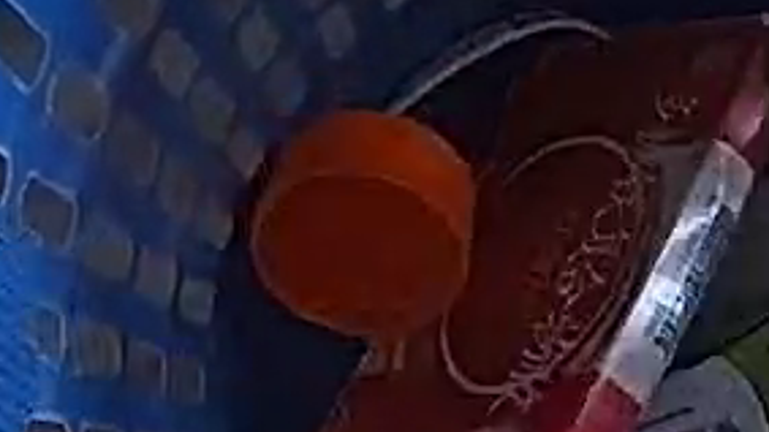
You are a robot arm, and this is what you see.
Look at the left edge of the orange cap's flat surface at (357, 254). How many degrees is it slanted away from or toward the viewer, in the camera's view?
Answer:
Away from the viewer by 6°.
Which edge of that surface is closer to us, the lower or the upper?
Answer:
The upper edge.
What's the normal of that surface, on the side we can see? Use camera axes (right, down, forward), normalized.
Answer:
(-0.08, 0.26, -0.96)
